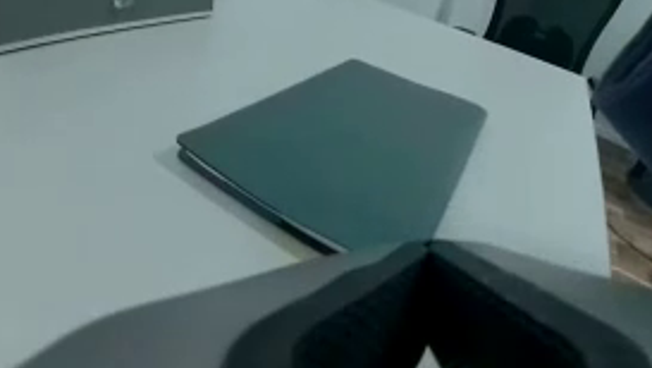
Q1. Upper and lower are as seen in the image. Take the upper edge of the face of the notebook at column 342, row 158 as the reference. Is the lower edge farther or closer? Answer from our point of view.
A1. closer

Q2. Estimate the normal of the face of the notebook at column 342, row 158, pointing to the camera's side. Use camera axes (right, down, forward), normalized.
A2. x=0.14, y=-0.74, z=-0.66

